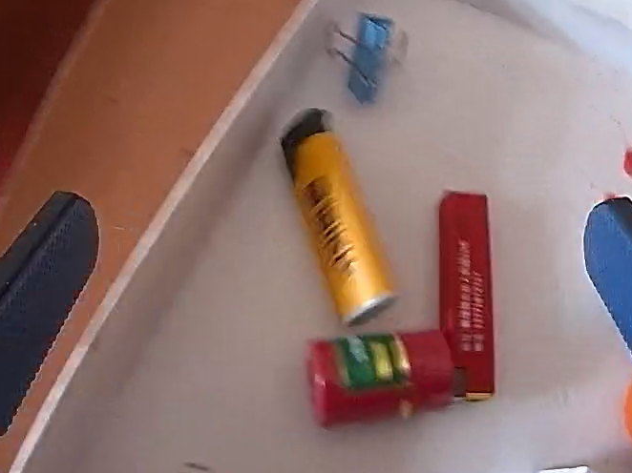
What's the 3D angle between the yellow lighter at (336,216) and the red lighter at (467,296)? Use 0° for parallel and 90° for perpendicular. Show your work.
Ends: lower (372,320); upper (300,111)
Axis, upper to lower (right, down, forward): (0.27, 0.87, -0.41)
Other ends: upper (458,191); lower (473,401)
Other axis, lower to upper: (0.05, -0.91, 0.41)
Result: 18°
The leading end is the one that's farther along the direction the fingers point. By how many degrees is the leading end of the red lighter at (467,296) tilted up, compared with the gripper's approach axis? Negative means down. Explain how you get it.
Ends: upper (458,191); lower (473,401)
Axis, lower to upper (right, down, forward): (0.05, -0.91, 0.41)
Fingers: (0.03, -0.56, 0.83)
Result: 32
